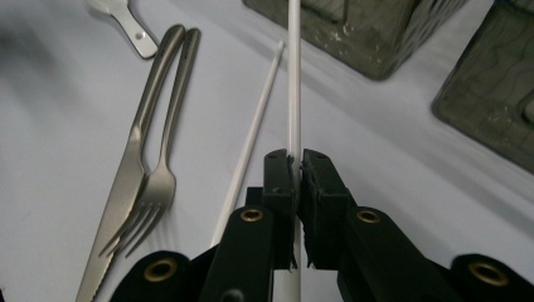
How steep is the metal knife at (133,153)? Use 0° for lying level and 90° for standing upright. 1°.
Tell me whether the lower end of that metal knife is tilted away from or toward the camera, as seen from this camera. Toward.
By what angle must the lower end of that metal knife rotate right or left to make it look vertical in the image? Turn it right by 17°.
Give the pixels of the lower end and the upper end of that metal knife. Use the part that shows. (87,301) and (174,22)
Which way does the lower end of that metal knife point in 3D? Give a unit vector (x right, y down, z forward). (-0.09, 0.91, -0.40)
